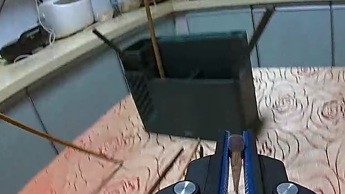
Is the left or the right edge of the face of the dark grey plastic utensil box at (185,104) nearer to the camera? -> right
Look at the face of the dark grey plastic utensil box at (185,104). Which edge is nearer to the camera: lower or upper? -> upper
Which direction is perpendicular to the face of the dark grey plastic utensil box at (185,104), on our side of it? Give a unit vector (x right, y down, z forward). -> [-0.52, 0.51, -0.69]
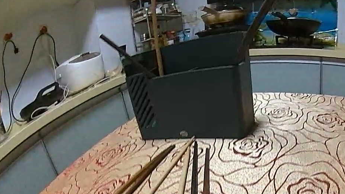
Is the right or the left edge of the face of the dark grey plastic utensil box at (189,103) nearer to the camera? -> right
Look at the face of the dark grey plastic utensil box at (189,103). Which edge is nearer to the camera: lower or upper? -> upper
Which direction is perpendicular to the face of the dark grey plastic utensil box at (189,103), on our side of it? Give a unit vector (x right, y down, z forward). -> [-0.53, 0.31, -0.79]
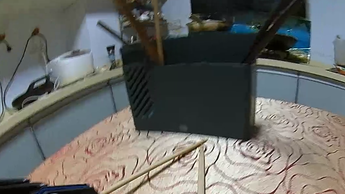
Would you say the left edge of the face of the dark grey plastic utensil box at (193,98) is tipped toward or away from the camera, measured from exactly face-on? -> away
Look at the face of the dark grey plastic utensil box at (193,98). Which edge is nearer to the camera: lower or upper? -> upper
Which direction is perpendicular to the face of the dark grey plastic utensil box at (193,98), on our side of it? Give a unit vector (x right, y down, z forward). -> [-0.48, 0.28, -0.83]
